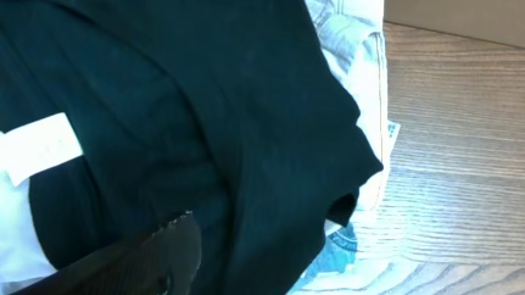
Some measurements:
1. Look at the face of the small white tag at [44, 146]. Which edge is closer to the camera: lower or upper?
lower
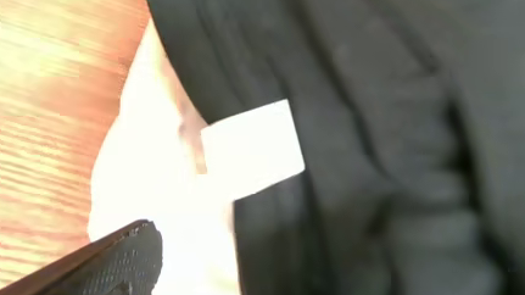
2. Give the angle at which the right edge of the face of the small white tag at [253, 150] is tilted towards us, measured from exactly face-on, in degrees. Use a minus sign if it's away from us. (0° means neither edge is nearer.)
-7
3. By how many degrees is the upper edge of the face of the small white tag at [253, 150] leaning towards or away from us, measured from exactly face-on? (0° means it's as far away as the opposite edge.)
3° away
